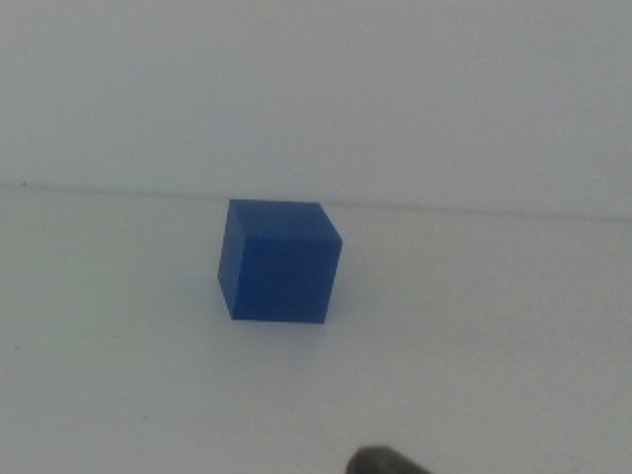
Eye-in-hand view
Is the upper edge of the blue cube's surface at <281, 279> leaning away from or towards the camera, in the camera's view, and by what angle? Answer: 33° towards
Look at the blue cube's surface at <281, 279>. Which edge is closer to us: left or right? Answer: left
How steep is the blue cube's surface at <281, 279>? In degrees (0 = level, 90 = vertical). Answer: 86°
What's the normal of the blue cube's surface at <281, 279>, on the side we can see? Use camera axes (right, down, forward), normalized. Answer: (0.18, 0.50, -0.85)
